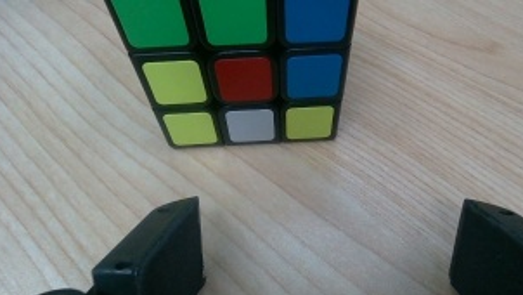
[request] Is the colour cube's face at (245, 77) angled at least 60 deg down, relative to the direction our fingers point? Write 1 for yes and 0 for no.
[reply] 0
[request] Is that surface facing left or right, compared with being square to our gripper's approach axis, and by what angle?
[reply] right by 5 deg
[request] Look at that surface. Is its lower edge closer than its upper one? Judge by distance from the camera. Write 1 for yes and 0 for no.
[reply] 0
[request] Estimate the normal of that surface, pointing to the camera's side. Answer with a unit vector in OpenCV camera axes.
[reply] (0.02, 0.75, -0.66)
